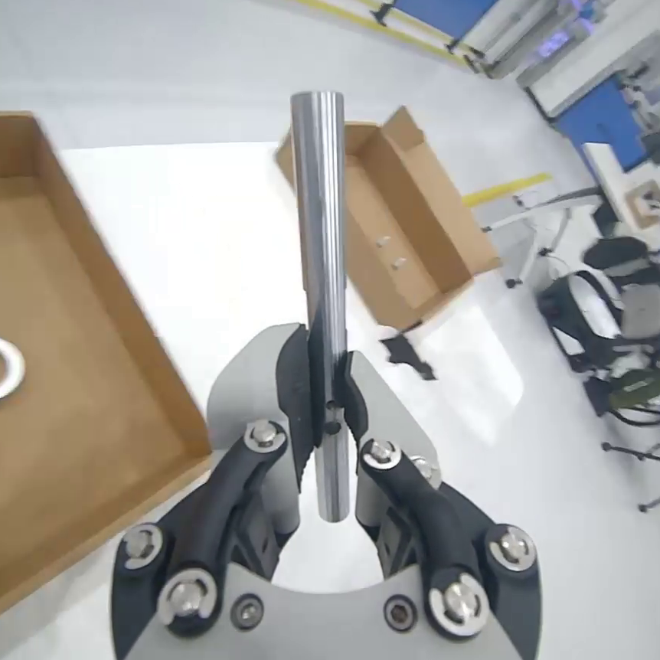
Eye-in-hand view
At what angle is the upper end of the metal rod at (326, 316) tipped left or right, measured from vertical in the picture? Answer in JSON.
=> {"direction": "left", "degrees": 2}
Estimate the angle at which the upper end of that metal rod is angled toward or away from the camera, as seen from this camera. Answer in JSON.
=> {"direction": "toward", "degrees": 21}
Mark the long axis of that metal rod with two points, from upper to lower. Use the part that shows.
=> (315, 91) and (334, 521)
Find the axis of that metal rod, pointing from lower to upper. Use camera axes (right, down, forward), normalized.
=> [-0.04, -0.95, -0.30]
